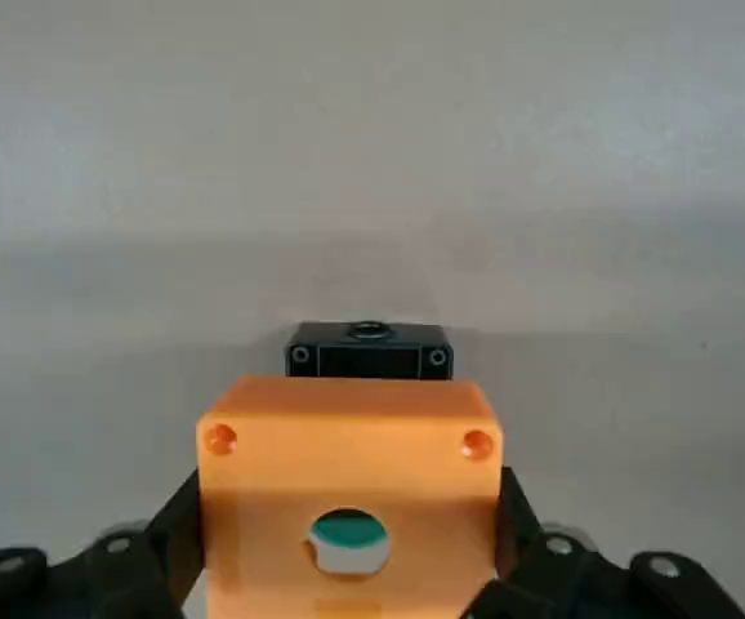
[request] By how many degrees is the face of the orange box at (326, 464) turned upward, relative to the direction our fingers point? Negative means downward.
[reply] -1
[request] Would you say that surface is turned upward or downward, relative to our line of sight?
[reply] Downward
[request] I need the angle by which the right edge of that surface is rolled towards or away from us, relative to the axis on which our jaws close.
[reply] 1 degree away from us
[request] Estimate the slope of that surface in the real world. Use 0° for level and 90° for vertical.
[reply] 5 degrees
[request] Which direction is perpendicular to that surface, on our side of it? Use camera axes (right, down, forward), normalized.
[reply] [-0.02, 0.13, -0.99]
